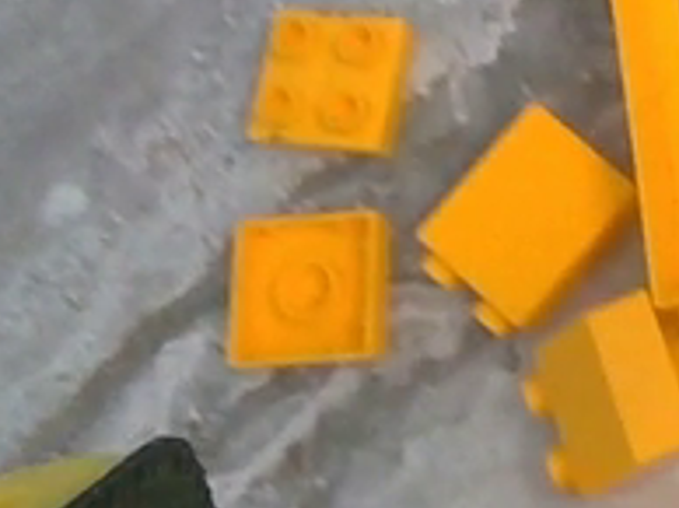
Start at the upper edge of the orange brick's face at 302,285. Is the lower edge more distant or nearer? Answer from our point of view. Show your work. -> Normal (right, down, forward): (-0.32, -0.17, -0.93)
Result: nearer
